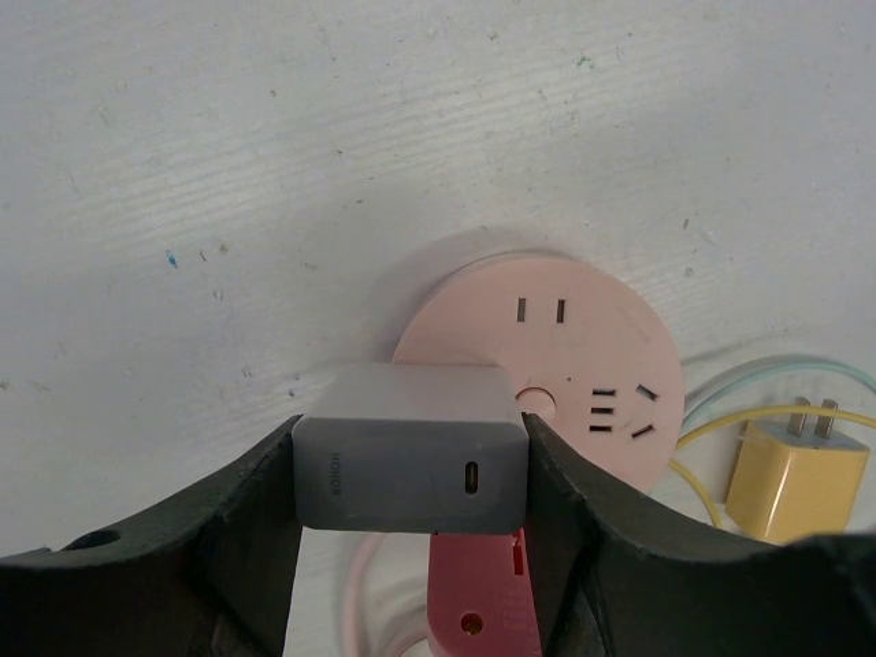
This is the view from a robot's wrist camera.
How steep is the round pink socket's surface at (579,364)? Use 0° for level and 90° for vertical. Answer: 9°
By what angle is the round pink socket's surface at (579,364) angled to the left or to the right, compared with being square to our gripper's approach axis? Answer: 3° left
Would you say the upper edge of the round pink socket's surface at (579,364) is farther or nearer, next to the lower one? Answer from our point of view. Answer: Nearer
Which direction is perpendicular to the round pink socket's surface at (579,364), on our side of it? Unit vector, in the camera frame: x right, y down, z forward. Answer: [-0.04, 0.13, -0.99]
